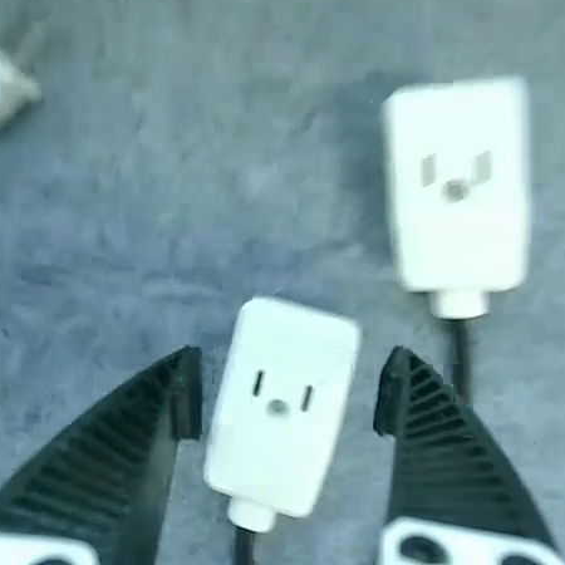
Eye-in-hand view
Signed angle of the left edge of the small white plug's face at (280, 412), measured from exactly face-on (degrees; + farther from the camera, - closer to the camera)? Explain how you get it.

Normal (right, down, forward): x=-0.08, y=-0.07, z=-0.99
Result: 5

